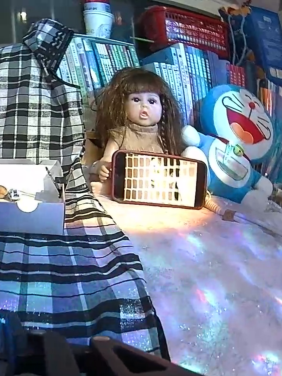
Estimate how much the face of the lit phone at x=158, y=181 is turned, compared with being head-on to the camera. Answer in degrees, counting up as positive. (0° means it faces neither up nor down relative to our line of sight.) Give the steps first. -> Normal (right, down, forward): [0.32, 0.11, -0.94]
Result: -5
